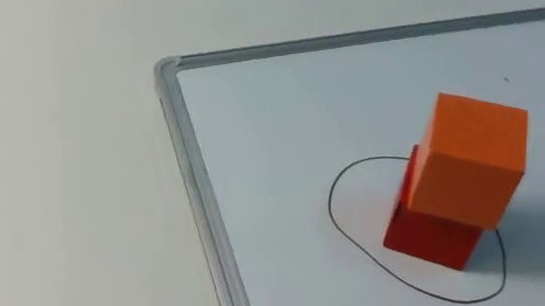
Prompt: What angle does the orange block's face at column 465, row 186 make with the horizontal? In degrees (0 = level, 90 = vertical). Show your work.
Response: Normal (right, down, forward): [-0.27, 0.66, -0.70]
Up: [0.08, -0.71, -0.70]
Result: 90°

